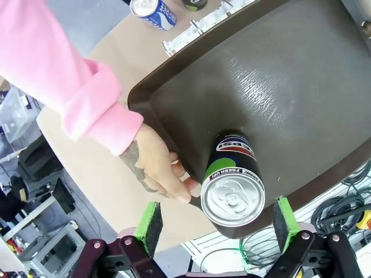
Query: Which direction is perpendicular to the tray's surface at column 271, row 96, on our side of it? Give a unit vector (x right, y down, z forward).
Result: x=-0.18, y=0.29, z=-0.94
